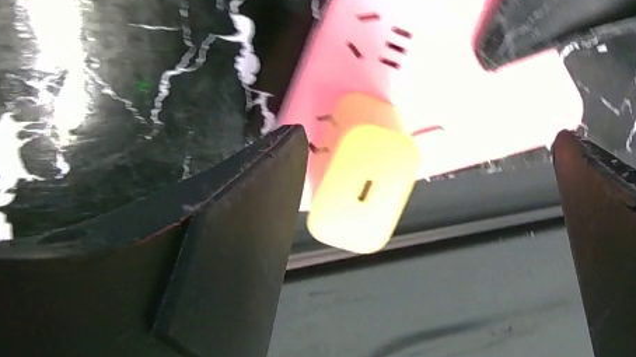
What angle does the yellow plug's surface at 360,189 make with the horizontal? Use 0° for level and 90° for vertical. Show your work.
Normal (right, down, forward): x=-0.03, y=0.25, z=-0.97
Up: x=0.21, y=0.42, z=-0.88
Result: 18 deg

